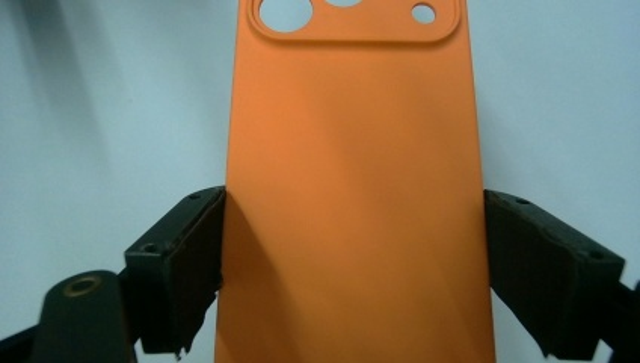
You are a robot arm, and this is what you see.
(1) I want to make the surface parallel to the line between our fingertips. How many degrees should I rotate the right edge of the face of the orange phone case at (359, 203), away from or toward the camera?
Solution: turn it 1 deg away from the camera
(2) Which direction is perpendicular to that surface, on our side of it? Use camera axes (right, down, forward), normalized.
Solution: [-0.01, -0.19, -0.98]
